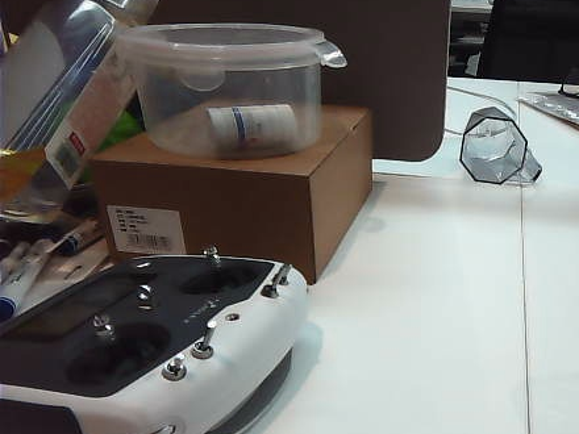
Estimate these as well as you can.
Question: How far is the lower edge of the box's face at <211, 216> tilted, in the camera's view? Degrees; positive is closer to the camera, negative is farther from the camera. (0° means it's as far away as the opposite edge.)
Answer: -23

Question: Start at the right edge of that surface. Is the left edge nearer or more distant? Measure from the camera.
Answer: More distant.

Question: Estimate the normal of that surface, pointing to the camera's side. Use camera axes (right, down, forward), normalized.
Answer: x=-0.32, y=0.36, z=-0.88

